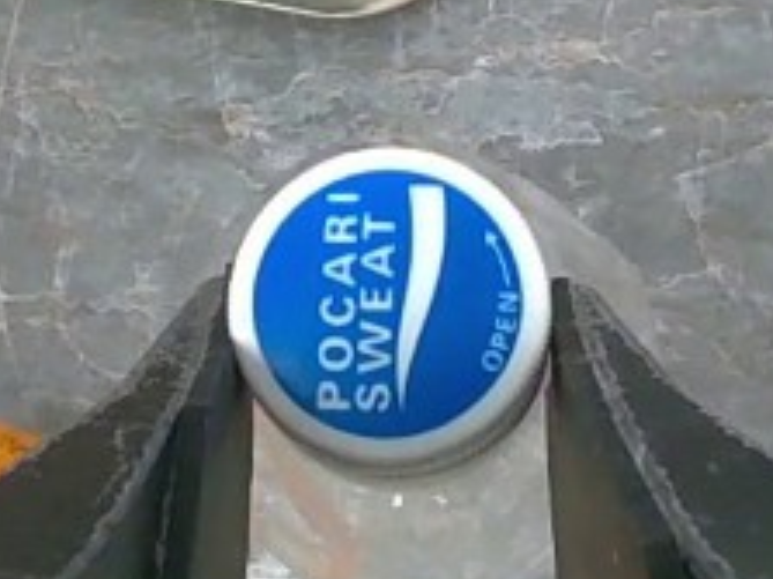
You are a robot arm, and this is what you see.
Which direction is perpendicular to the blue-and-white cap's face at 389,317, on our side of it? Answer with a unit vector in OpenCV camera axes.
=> (-0.02, -0.28, -0.96)
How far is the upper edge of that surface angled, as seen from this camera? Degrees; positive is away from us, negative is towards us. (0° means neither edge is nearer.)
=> 15
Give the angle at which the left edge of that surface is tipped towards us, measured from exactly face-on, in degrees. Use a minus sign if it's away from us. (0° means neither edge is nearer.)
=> -1
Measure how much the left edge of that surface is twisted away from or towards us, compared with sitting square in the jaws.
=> towards us by 1°
